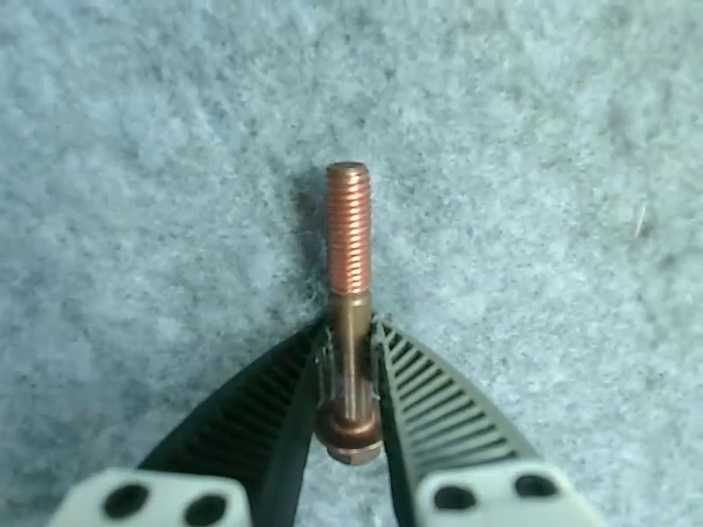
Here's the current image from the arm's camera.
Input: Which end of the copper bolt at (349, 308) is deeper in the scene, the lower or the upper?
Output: Lower.
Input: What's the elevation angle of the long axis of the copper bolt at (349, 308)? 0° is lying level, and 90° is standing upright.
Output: 2 degrees.
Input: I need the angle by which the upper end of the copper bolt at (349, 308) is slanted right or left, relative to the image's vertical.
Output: 1 degree left.
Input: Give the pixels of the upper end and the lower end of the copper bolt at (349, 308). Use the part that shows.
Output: (348, 161) and (351, 463)
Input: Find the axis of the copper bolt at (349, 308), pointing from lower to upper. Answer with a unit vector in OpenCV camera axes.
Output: (-0.01, -0.93, -0.38)
